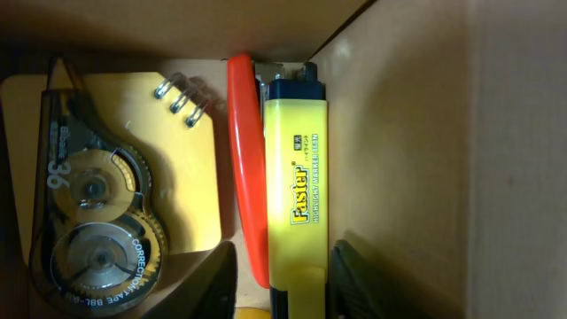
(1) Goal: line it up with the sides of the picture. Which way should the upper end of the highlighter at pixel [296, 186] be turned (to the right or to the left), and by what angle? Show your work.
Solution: Ends: upper [293, 63]; lower [299, 318]
Result: Turn it right by 1 degree.
